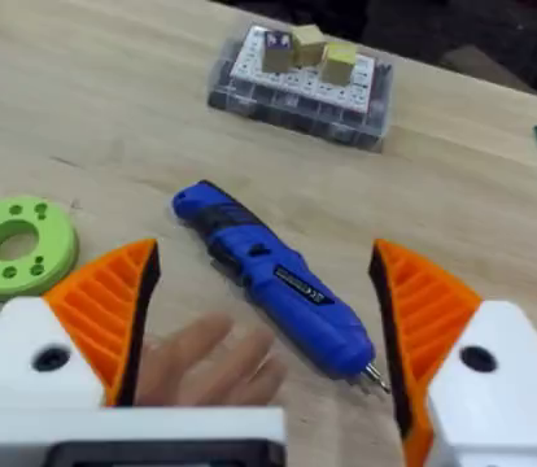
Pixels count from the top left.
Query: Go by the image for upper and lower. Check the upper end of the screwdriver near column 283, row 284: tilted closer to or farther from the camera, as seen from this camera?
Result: farther
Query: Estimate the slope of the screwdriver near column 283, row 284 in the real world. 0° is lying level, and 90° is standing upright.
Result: 16°
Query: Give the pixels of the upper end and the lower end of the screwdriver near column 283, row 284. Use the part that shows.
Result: column 187, row 183 and column 388, row 394
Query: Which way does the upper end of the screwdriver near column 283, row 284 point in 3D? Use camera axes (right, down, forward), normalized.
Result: [-0.66, -0.67, 0.32]
